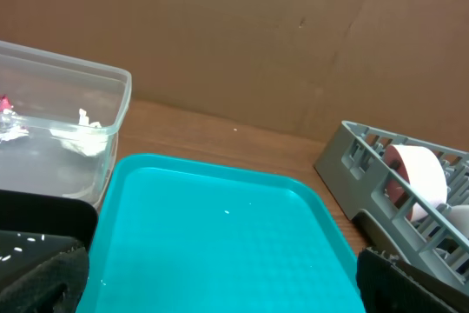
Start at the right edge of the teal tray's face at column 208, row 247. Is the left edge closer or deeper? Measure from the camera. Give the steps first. Normal (right, down, forward): x=0.31, y=-0.82, z=-0.49
Result: Closer
